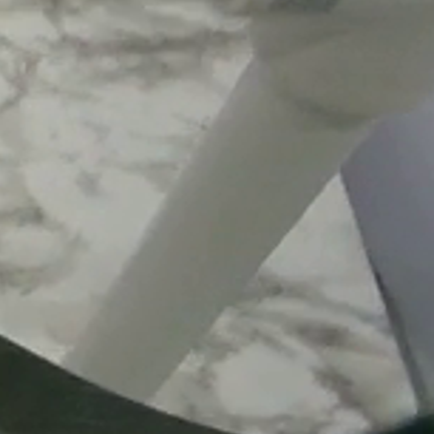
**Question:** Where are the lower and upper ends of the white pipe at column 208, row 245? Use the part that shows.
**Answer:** column 103, row 391 and column 318, row 92

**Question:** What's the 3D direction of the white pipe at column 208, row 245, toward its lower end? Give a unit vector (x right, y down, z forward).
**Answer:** [-0.37, 0.57, 0.73]

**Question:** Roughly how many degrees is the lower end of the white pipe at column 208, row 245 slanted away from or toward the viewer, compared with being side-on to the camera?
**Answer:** Away by 50 degrees

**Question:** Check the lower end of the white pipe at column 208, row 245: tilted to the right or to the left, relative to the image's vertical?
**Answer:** Left

